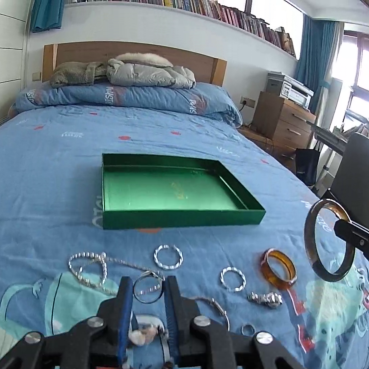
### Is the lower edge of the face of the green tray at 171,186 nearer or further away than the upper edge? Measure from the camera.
nearer

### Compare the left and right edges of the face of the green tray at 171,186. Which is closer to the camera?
left

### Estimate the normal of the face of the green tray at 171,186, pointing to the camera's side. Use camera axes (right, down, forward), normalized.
x=0.23, y=-0.85, z=-0.47

